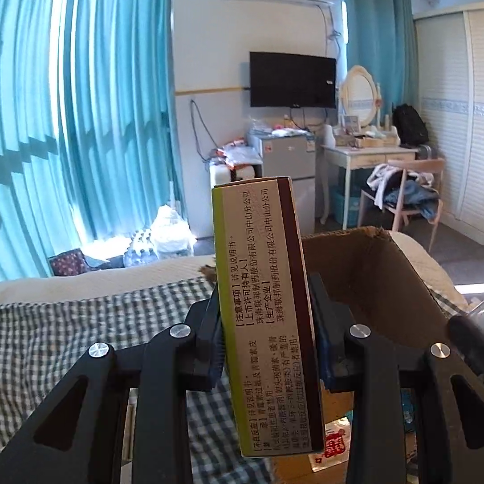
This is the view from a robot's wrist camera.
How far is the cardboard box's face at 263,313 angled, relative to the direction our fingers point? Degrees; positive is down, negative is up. -39
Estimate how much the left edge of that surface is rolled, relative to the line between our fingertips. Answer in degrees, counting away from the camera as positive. 1
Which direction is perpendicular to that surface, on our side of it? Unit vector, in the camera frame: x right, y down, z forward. x=-0.10, y=-0.29, z=-0.95
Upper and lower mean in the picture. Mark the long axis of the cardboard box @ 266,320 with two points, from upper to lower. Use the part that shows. 250,179 and 285,456
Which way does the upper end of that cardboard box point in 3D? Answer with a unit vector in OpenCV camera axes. x=-0.09, y=-0.95, z=0.30
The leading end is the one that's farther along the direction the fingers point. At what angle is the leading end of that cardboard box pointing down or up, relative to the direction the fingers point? Up by 51 degrees
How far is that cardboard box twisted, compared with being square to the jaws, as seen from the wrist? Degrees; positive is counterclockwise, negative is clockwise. 9
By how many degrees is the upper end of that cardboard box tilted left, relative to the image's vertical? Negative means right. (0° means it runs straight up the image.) 7
